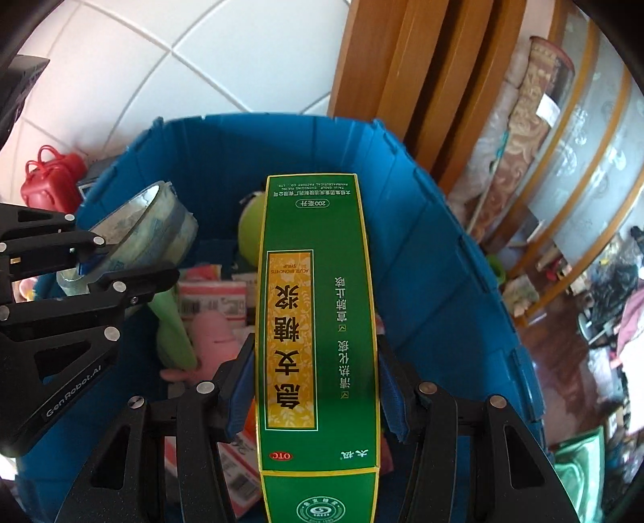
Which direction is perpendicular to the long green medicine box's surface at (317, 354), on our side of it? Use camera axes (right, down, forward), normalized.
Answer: [0.02, -0.41, -0.91]
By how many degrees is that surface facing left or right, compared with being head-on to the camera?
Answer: 0 degrees
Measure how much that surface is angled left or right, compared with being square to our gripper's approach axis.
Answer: 0 degrees
